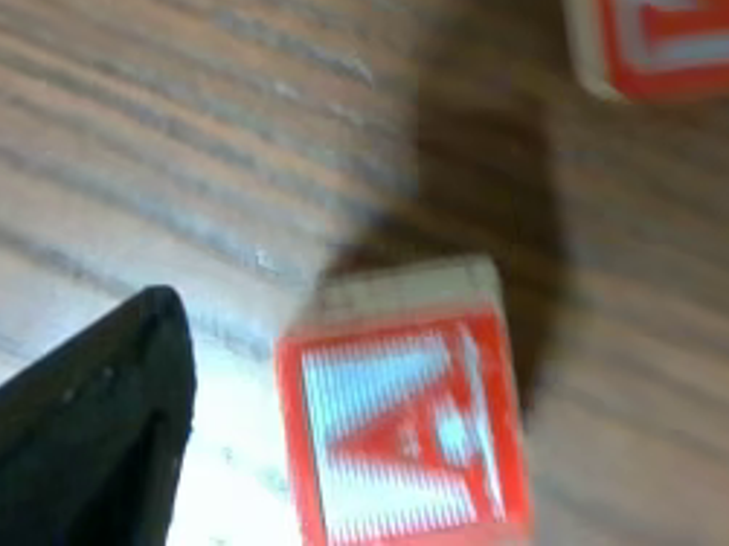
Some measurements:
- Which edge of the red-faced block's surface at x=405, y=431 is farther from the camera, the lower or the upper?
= Lower.
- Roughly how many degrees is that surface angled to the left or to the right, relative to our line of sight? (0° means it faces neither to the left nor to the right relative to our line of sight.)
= Left by 4 deg.
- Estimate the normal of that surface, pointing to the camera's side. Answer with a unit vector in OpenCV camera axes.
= x=-0.11, y=0.21, z=-0.97
